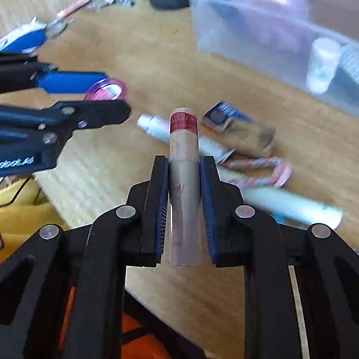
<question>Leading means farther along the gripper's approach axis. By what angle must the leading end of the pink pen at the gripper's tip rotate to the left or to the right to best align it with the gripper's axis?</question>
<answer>turn it right by 2 degrees</answer>
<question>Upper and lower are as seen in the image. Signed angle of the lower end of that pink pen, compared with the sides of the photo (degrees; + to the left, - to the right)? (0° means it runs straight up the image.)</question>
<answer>-3</answer>
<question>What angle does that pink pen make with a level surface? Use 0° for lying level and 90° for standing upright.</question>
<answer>5 degrees</answer>
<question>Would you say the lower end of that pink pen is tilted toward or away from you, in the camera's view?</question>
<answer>toward</answer>
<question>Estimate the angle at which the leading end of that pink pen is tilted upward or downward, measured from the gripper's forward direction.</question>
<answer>up by 36 degrees</answer>
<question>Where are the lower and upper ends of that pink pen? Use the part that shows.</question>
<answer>(188, 265) and (181, 108)</answer>
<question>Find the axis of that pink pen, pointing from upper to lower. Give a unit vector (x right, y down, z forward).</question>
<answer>(0.03, 0.93, -0.38)</answer>
